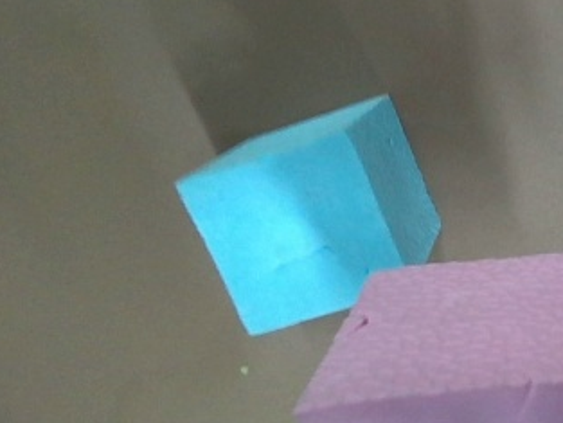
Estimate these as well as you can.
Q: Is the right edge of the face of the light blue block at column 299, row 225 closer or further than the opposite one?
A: Closer
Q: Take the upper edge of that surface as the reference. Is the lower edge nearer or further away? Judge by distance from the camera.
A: Further away
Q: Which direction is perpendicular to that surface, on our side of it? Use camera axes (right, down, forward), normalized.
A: x=-0.38, y=0.35, z=-0.86
